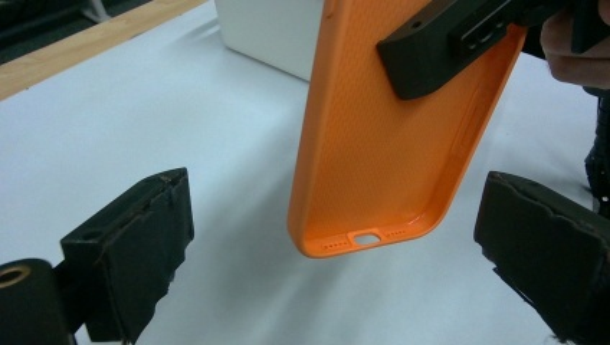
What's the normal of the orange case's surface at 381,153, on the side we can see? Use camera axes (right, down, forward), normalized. x=0.40, y=0.48, z=-0.78
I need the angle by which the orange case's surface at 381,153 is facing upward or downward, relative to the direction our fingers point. 14° down
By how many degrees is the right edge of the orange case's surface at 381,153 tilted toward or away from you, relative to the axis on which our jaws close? 24° away
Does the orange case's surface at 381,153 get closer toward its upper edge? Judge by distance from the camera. yes
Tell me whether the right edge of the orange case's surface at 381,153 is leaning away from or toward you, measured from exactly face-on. away
